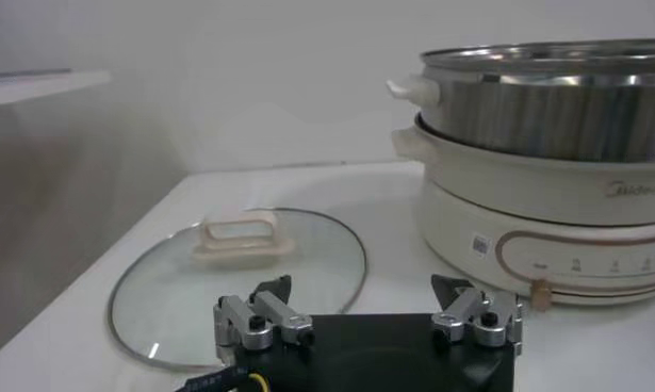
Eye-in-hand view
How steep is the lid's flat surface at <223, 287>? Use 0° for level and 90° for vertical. 0 degrees
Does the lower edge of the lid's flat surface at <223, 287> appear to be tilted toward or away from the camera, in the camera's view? toward
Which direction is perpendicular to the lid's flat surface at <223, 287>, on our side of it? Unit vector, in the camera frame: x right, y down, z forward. x=-0.07, y=-0.90, z=-0.43
